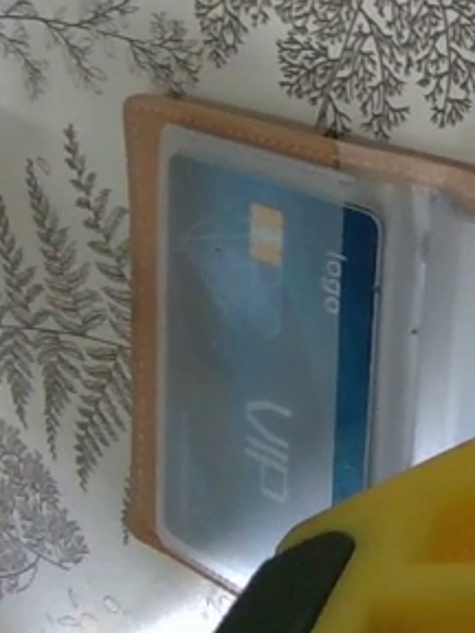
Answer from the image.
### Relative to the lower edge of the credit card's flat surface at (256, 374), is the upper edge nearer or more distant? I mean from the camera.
Nearer.

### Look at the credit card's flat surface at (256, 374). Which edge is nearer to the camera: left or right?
Right.

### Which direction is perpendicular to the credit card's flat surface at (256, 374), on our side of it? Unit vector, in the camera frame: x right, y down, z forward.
x=-0.79, y=0.30, z=-0.54

